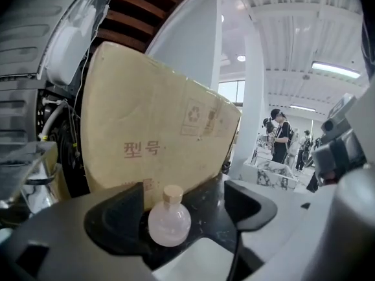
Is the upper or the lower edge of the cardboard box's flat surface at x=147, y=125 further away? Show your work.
Normal (right, down, forward): x=0.66, y=0.34, z=-0.67
Result: lower

